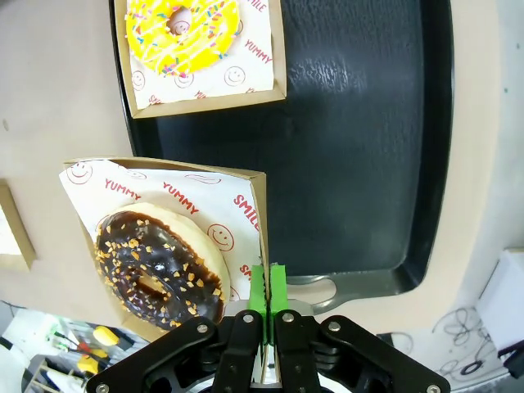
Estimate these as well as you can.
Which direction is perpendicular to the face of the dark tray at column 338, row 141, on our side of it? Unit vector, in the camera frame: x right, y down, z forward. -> (-0.07, 0.43, -0.90)
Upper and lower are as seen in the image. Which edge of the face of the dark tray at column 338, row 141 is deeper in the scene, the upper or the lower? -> Lower.
